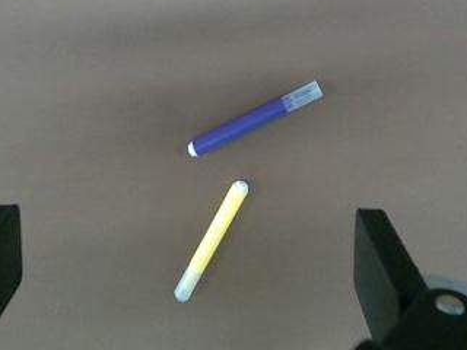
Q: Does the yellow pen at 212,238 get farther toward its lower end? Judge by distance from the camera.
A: yes
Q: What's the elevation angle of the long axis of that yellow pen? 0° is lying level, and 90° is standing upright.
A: 2 degrees
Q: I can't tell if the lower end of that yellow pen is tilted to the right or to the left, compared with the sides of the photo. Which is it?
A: to the left
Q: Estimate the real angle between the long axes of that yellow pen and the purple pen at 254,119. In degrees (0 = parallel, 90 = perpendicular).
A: 38 degrees
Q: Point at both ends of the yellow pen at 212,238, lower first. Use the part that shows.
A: 178,300 and 243,181
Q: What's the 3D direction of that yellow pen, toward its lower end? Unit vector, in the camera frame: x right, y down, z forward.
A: [-0.44, 0.79, 0.42]
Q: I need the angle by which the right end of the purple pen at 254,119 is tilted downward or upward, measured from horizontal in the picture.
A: upward by 25 degrees
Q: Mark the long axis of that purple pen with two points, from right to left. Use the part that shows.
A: 320,88 and 188,151
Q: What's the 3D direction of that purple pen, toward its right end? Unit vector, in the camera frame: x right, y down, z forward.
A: [0.90, -0.41, -0.15]
